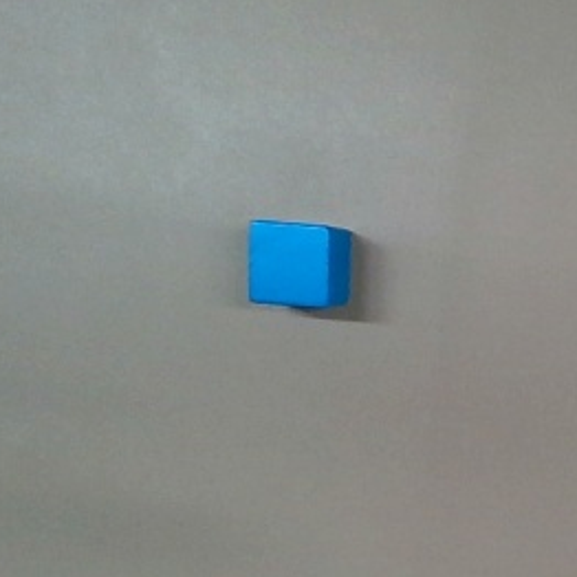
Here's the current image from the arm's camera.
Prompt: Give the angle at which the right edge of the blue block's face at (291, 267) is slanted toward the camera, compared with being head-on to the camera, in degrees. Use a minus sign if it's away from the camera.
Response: 16

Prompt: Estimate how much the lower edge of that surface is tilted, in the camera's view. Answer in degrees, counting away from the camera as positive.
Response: 0

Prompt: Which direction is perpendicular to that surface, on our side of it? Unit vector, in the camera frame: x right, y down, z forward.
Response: [-0.28, 0.02, -0.96]

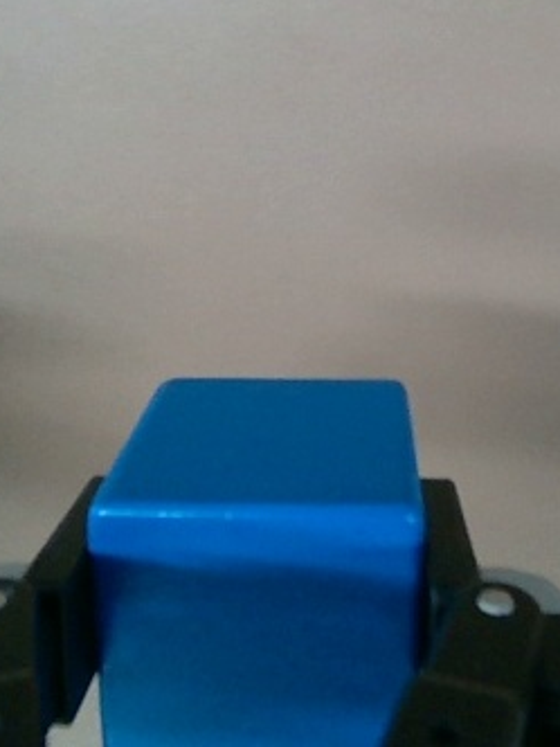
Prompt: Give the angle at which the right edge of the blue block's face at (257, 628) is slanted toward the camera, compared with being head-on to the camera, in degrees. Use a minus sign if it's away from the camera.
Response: 8

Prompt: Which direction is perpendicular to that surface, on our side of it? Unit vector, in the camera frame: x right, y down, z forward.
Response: [-0.10, 0.36, -0.93]

